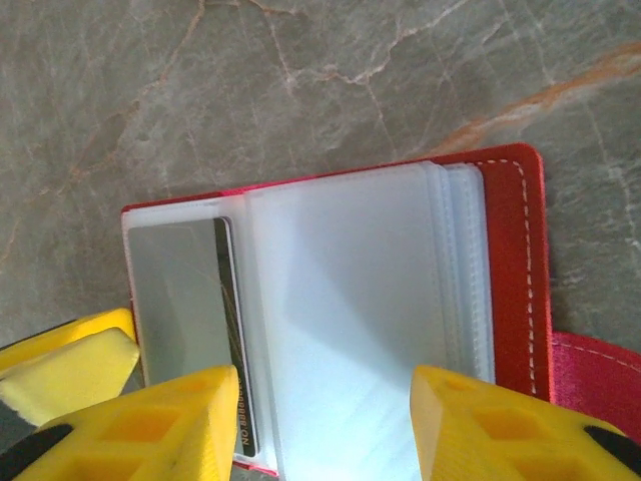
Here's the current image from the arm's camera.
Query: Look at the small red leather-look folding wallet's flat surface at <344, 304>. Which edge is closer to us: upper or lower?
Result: The upper edge
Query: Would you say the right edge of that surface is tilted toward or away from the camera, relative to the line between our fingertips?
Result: Toward the camera
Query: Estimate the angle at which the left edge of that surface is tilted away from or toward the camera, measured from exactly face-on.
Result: Away from the camera by 33 deg
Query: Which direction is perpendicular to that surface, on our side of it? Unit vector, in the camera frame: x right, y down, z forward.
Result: (-0.58, 0.13, -0.80)
